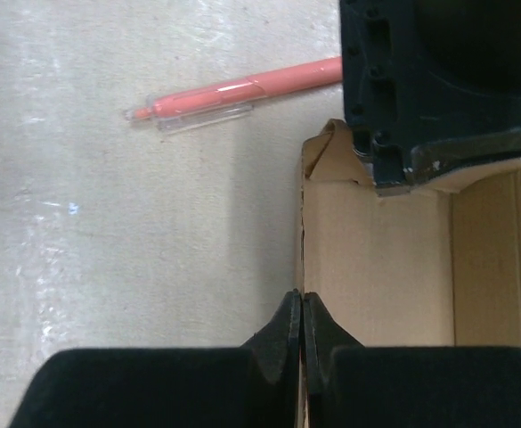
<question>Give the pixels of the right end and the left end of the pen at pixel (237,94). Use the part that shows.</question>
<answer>(342,64) and (129,127)</answer>
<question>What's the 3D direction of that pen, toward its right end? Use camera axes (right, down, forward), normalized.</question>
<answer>[0.93, -0.35, 0.11]</answer>
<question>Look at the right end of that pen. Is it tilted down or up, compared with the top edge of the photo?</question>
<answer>up</answer>
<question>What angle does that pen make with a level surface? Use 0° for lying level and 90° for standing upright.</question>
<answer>2°</answer>
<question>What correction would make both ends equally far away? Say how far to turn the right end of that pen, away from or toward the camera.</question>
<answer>turn it 10° toward the camera</answer>
